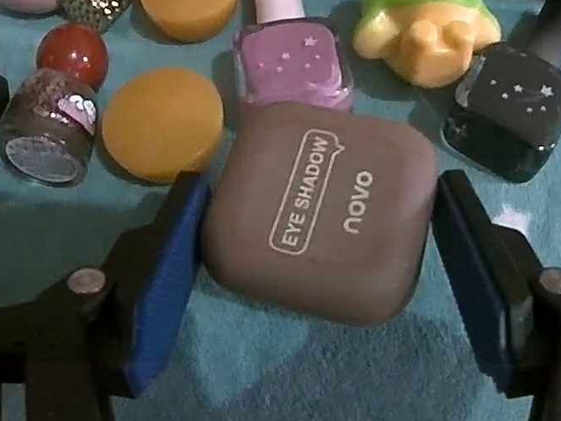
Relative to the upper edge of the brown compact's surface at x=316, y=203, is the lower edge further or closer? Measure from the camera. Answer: closer
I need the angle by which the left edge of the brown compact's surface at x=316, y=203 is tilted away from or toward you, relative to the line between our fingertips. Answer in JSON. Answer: {"direction": "away", "degrees": 3}
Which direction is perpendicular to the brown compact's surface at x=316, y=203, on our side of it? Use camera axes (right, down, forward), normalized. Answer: x=-0.10, y=-0.36, z=-0.93
